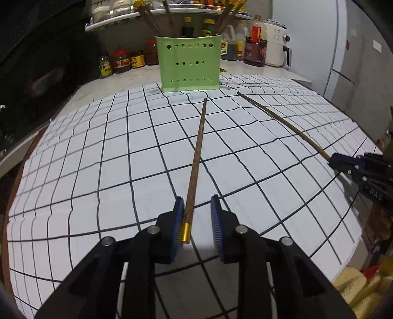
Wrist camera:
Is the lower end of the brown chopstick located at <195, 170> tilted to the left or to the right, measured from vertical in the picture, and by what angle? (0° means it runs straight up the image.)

left by 8°

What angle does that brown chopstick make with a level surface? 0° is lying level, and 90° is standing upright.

1°

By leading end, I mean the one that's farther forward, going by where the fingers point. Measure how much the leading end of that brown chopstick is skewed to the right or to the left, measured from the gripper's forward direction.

right by 8°

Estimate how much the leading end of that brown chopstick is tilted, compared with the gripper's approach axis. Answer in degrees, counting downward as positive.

-32

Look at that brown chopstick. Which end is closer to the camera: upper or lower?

lower

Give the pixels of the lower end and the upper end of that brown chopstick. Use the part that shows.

<184, 242> and <205, 97>

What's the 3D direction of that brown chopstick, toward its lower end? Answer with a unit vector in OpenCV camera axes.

(-0.11, 0.70, -0.70)

